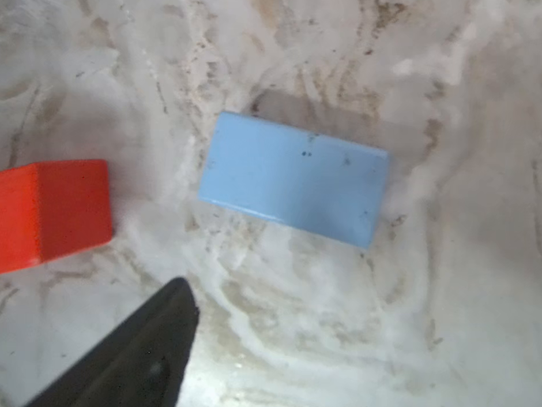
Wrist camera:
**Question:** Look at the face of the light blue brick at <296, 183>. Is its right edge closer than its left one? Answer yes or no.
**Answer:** yes

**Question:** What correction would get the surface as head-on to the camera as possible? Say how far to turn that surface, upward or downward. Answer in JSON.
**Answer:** {"turn": "up", "degrees": 4}

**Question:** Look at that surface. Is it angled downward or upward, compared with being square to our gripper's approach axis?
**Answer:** up

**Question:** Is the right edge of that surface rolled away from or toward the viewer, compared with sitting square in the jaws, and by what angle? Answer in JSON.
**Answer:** {"direction": "toward", "degrees": 7}

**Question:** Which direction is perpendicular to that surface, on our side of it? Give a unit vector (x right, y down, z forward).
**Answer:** [-0.38, 0.11, -0.92]

